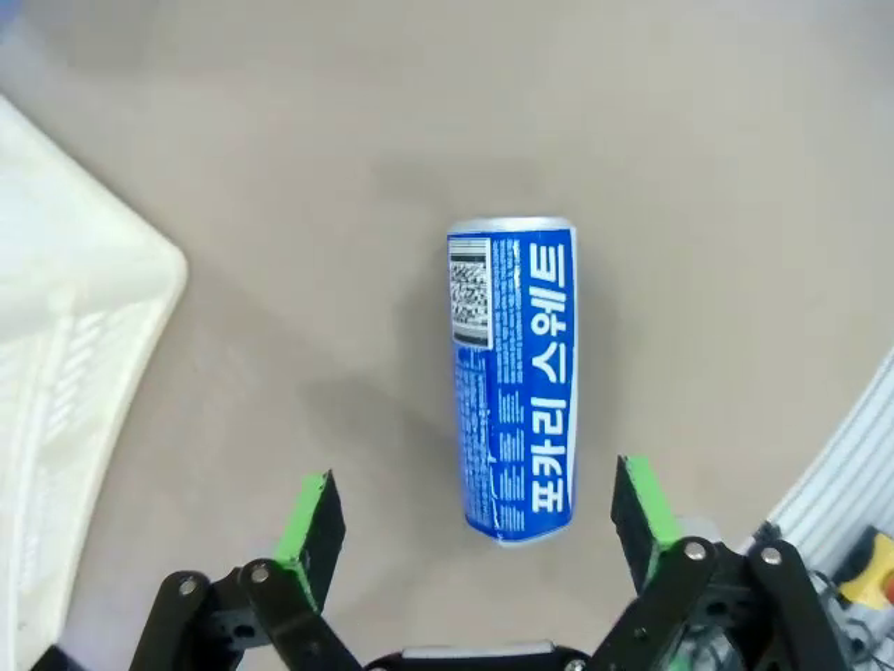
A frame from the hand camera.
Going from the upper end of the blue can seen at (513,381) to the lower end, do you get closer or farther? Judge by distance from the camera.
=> Farther.
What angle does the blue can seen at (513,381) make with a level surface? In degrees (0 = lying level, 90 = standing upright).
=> 0 degrees.
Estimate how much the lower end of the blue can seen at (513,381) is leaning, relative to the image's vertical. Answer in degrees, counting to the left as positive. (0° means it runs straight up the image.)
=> -2
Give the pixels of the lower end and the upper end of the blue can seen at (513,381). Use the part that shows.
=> (515,544) and (506,217)
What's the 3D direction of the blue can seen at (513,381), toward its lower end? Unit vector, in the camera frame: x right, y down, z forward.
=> x=0.06, y=0.98, z=0.19
